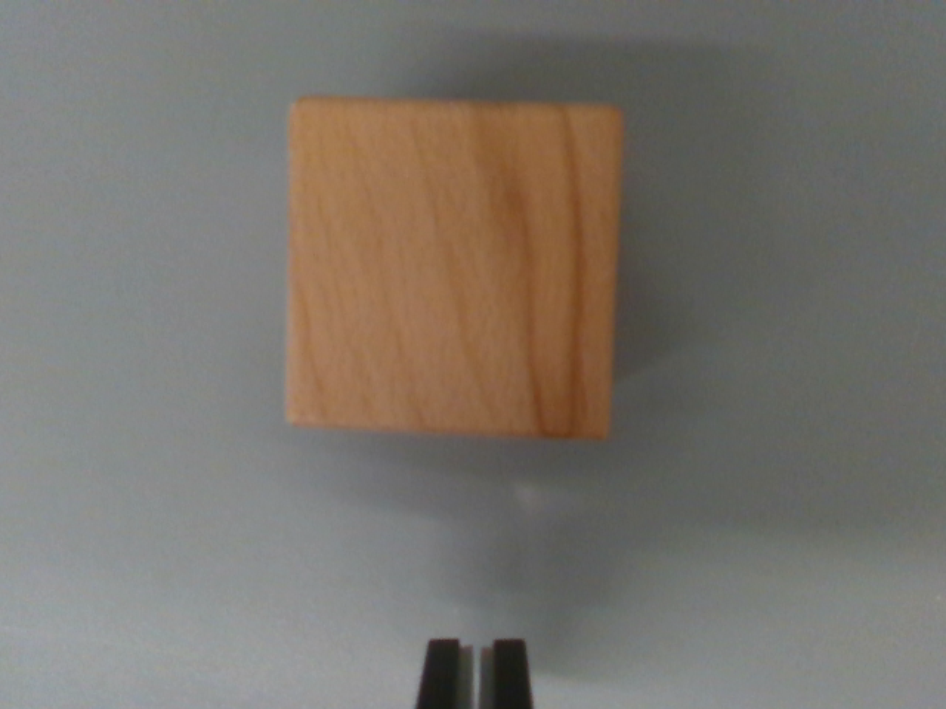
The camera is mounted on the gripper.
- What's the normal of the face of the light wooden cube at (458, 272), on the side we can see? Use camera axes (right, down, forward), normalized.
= [-0.03, 0.06, -1.00]
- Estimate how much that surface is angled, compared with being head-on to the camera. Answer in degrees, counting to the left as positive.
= 2
